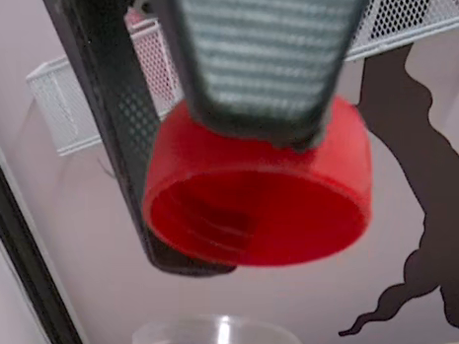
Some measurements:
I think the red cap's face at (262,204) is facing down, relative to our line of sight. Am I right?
yep
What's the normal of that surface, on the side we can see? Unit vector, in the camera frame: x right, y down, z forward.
(-0.08, 0.86, -0.50)
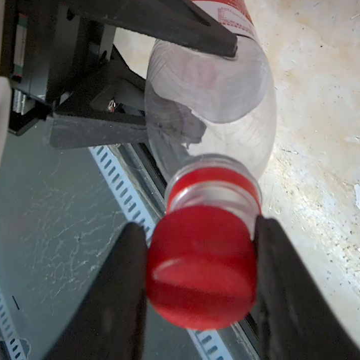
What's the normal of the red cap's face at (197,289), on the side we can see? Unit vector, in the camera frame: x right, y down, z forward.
(-0.04, 0.63, -0.77)
